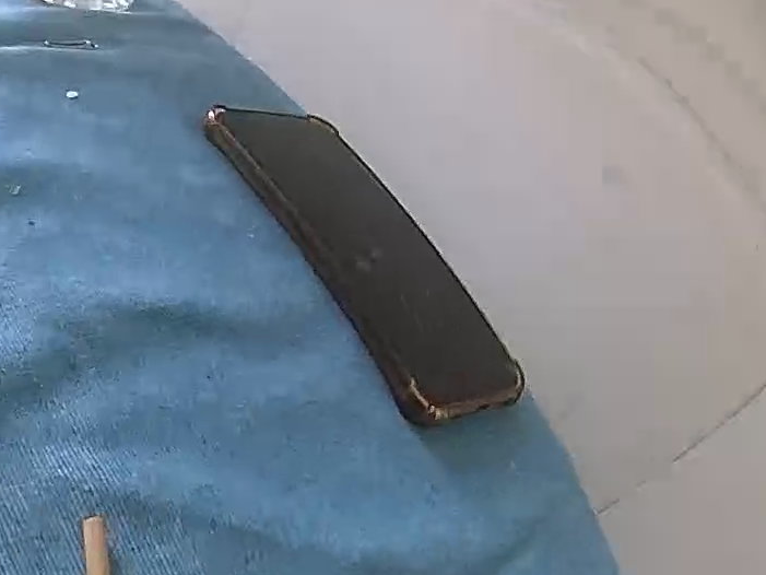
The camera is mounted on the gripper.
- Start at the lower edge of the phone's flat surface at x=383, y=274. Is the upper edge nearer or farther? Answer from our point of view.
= farther
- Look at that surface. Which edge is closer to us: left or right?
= the left edge
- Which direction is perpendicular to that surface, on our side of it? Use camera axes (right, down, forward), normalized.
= (0.54, -0.65, -0.53)
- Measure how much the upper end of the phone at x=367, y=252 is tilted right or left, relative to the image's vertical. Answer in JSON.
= {"direction": "left", "degrees": 37}
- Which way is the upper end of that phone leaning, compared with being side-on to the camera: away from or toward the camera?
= away
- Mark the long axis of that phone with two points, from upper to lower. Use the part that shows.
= x=228, y=93 and x=482, y=429
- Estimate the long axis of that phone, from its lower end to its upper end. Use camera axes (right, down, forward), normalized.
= (-0.55, -0.75, 0.36)
